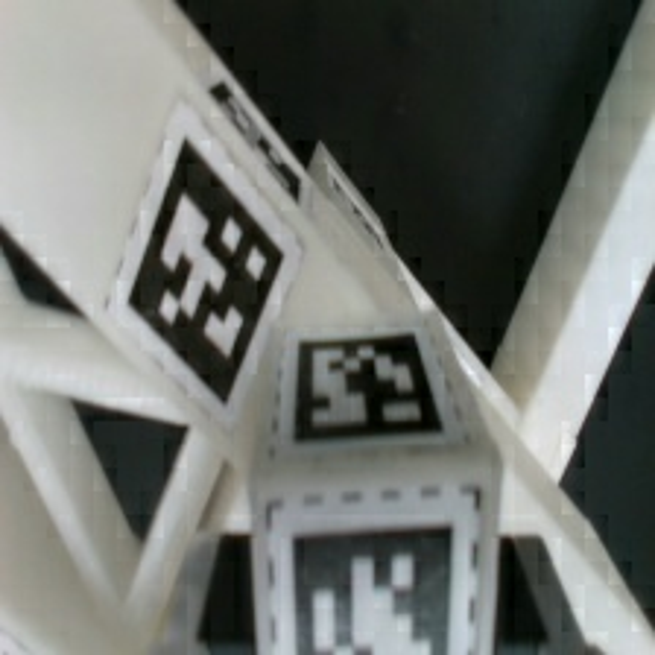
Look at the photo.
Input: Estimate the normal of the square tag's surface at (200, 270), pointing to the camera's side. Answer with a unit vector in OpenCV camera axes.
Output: [0.03, 0.32, -0.95]
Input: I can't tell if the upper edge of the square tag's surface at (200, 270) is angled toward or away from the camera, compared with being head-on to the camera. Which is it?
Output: toward the camera
